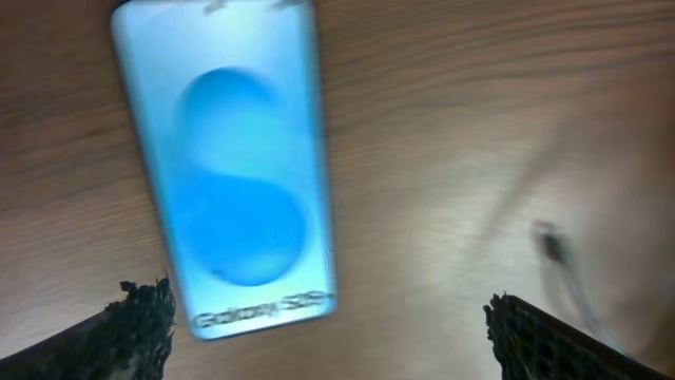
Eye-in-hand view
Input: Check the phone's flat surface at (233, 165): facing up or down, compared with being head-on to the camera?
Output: down
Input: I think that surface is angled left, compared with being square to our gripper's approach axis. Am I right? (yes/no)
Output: no
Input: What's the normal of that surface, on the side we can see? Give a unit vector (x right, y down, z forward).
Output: [0.25, 0.28, -0.93]
